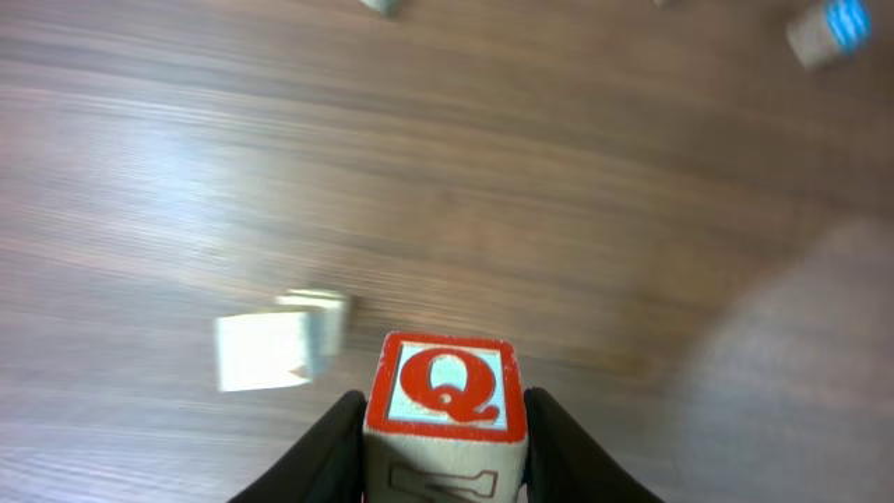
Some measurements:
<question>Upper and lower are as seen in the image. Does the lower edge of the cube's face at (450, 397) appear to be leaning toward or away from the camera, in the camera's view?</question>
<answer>toward</answer>
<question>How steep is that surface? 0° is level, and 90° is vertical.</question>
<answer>55°</answer>
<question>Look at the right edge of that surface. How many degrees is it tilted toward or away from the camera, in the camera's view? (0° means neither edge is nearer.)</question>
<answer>away by 3°</answer>
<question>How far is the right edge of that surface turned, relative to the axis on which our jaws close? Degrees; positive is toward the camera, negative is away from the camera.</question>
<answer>-2</answer>
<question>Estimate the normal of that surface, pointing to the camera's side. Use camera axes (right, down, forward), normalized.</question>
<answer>[0.04, -0.83, -0.56]</answer>
